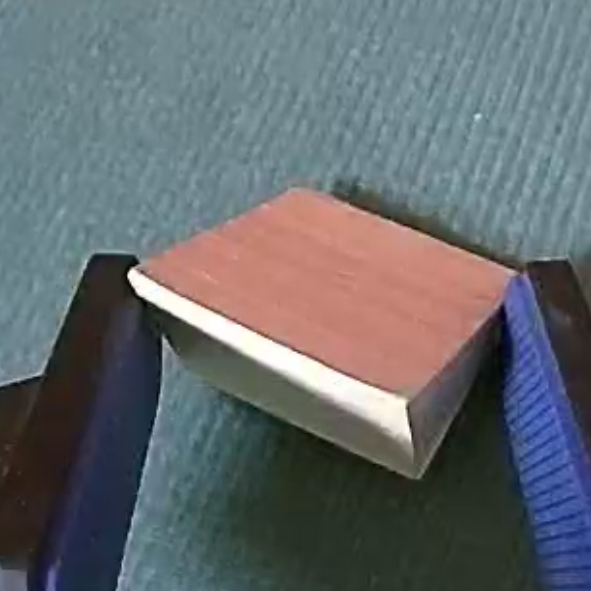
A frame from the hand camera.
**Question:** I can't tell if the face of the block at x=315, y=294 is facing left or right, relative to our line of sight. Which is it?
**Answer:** Right.

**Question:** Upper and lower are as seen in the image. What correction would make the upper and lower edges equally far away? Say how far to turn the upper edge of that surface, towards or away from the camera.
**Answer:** Turn it towards the camera by 55°.

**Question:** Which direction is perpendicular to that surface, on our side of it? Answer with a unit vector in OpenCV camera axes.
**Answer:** x=0.13, y=-0.81, z=-0.56

